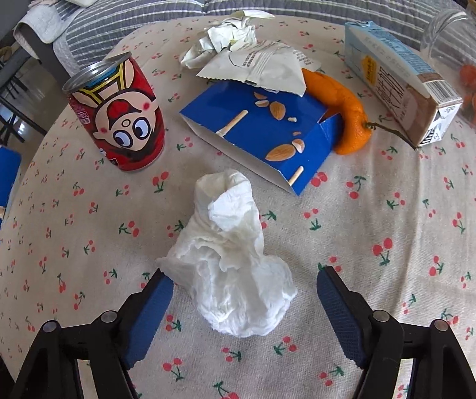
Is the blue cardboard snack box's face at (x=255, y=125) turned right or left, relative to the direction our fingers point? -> left
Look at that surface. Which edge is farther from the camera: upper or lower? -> upper
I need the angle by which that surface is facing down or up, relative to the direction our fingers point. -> up by 36 degrees
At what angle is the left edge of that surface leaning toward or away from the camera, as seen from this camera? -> away by 6 degrees
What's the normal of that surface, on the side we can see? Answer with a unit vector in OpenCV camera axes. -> (-0.15, -0.38, -0.91)
